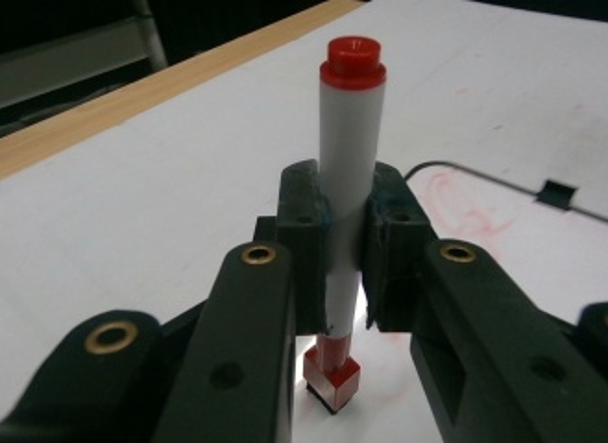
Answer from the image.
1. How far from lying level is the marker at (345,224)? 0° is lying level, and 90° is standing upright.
76°.
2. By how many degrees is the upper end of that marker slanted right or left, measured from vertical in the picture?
5° right.
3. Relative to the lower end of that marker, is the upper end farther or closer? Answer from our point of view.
Closer.
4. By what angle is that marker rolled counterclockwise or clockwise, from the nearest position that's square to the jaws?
2° clockwise.
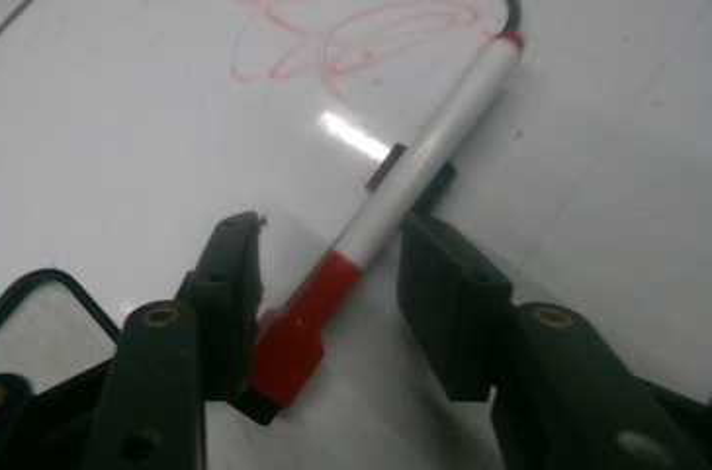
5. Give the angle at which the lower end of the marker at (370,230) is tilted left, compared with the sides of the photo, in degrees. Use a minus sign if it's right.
37
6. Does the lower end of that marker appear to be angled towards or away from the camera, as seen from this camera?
Towards the camera.
